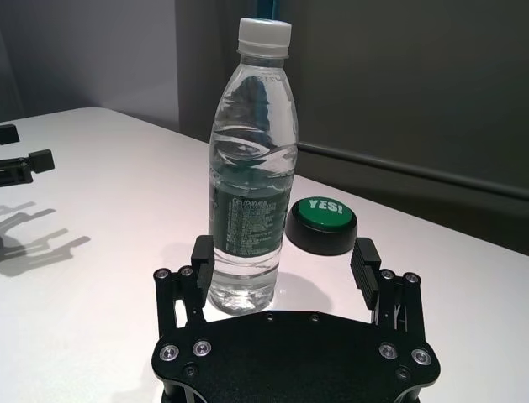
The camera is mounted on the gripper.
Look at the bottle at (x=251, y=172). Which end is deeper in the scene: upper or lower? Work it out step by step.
Ends: upper (x=263, y=19); lower (x=240, y=315)
Axis, lower to upper (right, down, forward): (0.09, -0.91, -0.41)
Result: lower
